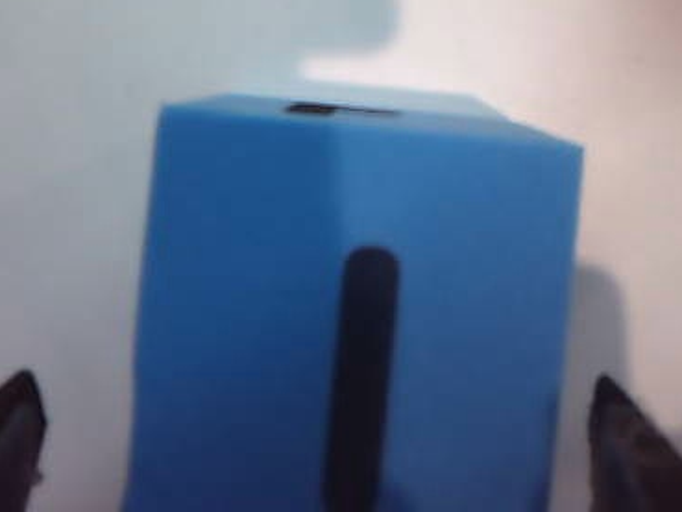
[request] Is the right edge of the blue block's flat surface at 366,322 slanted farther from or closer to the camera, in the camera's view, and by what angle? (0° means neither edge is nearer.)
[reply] 1 deg farther
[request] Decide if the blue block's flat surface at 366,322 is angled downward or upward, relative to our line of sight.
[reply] down
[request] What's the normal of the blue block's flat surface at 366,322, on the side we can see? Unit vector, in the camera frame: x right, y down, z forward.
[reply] x=-0.01, y=0.21, z=-0.98
